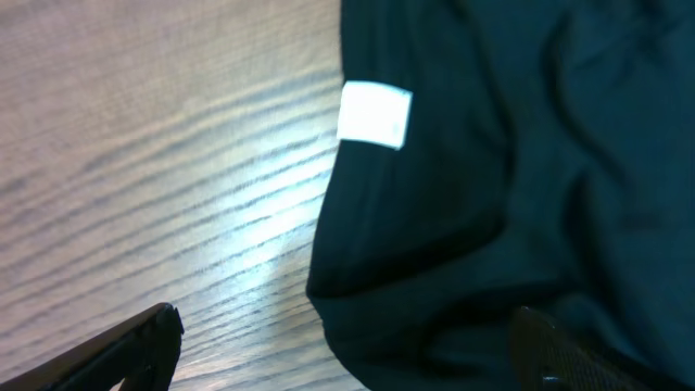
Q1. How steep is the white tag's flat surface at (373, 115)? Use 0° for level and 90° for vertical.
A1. 2 degrees

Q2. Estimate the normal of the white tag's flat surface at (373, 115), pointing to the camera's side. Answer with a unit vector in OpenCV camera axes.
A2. [-0.01, -0.01, -1.00]

